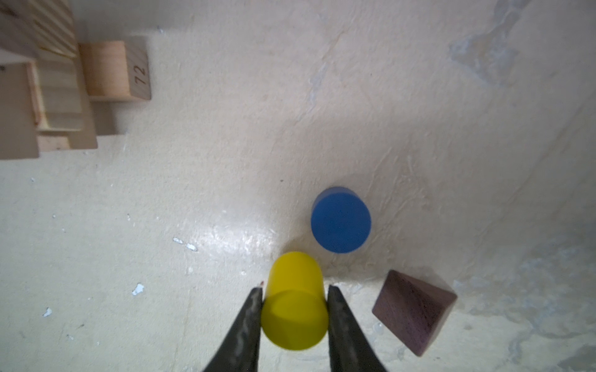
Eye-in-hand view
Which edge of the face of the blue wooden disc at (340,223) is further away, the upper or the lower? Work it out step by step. Normal (right, down, forward): x=-0.11, y=0.16, z=-0.98
Result: Lower.
